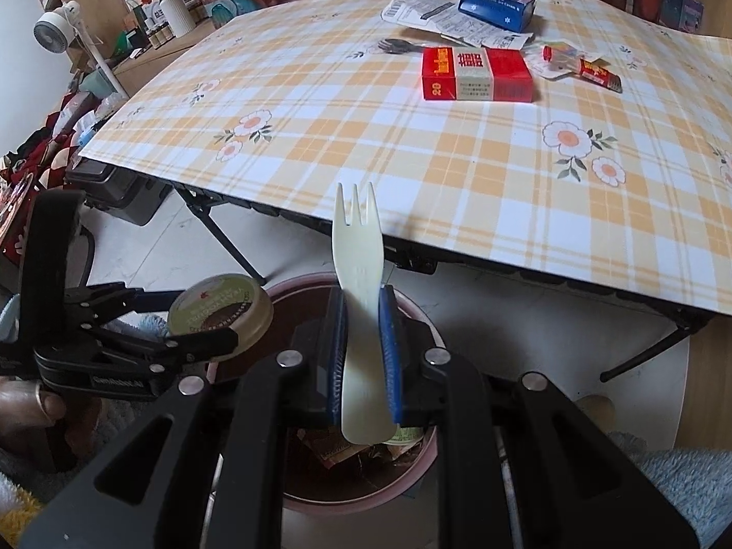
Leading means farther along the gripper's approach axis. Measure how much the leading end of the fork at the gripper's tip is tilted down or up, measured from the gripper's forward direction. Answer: Up by 47°
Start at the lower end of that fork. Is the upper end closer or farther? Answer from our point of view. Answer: Farther
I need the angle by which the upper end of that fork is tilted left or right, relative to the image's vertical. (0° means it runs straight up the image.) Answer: Left by 3°
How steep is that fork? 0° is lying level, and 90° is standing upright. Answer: 9°
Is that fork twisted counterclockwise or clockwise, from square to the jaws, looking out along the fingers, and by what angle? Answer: Counterclockwise by 4°
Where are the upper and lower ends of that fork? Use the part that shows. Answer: (x=354, y=182) and (x=368, y=445)
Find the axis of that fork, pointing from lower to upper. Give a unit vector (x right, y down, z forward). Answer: (-0.06, -0.95, 0.31)
